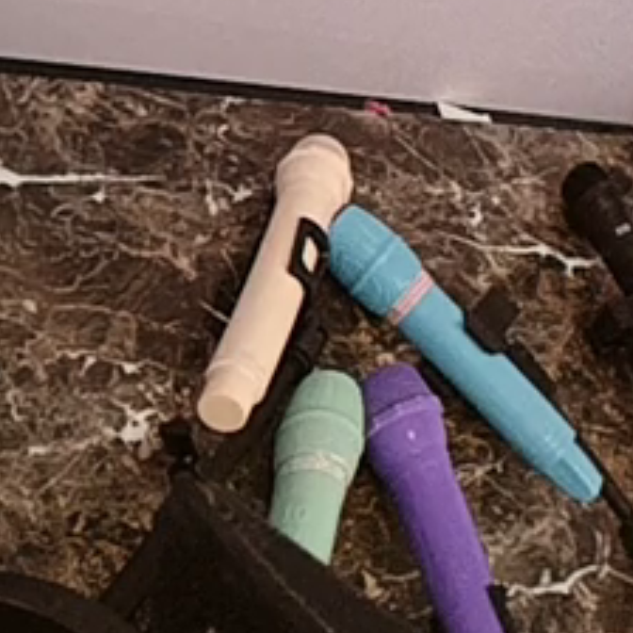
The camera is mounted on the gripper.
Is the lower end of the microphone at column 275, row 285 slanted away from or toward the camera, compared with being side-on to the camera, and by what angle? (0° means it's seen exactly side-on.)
toward the camera by 50 deg
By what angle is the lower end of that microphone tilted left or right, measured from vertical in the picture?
left by 21 deg
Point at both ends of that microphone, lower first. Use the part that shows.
column 214, row 430 and column 327, row 136
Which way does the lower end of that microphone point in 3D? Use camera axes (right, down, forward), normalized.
[-0.21, 0.64, -0.74]
